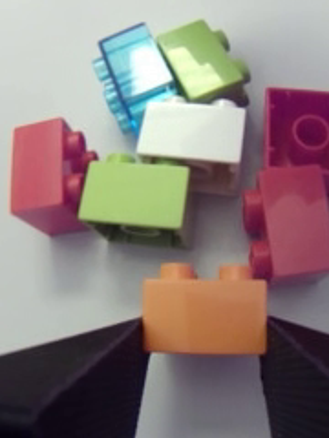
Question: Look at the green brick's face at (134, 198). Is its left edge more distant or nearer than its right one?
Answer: more distant

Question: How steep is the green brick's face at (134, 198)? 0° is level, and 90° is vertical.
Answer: 1°

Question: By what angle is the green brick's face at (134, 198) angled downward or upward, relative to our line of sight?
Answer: 19° up

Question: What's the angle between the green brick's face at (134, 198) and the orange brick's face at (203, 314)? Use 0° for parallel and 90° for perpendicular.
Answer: 5°

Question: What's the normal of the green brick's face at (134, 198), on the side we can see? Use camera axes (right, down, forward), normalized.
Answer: [-0.14, -0.26, -0.95]

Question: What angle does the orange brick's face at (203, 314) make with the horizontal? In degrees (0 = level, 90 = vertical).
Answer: 6°

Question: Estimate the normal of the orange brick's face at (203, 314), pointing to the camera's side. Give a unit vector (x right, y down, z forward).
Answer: [-0.12, -0.18, -0.98]

